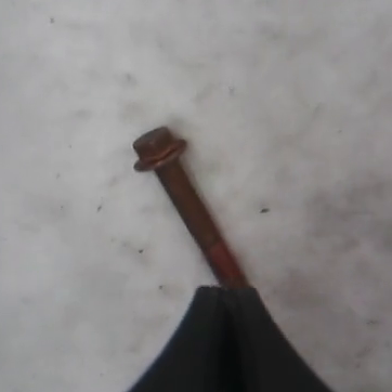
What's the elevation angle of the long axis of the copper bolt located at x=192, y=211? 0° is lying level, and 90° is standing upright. 6°.
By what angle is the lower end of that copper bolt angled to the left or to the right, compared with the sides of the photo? 30° right.
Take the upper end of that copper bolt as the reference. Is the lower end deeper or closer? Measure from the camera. Deeper.
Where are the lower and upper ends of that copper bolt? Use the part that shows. x=239, y=290 and x=147, y=133
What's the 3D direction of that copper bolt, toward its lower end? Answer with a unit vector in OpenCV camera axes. [0.47, 0.82, 0.34]
